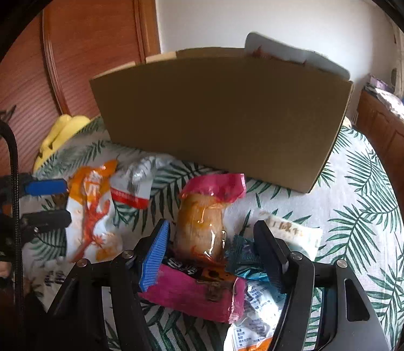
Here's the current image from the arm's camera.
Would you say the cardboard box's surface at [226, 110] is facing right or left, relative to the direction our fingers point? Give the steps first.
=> Normal (right, down, forward): x=-0.43, y=0.70, z=-0.57
Fingers: x=0.06, y=-0.23, z=0.97
Result: Left
